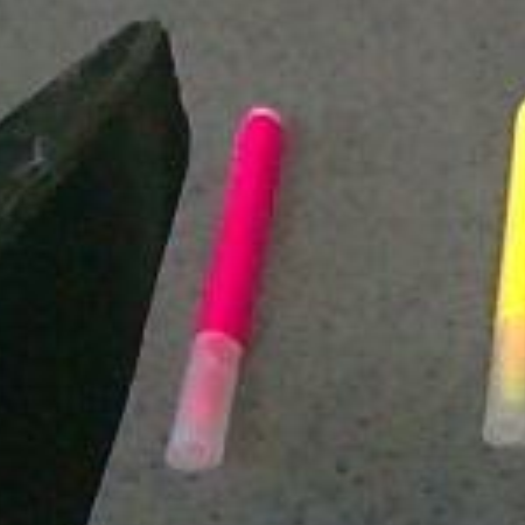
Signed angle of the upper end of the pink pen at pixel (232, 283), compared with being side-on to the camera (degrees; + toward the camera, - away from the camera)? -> -37
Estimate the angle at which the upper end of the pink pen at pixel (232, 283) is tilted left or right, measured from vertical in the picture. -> Right by 12 deg
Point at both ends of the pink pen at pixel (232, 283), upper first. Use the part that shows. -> (269, 110) and (191, 471)
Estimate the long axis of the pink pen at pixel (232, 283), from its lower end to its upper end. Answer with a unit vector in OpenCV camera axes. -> [0.13, -0.78, 0.61]
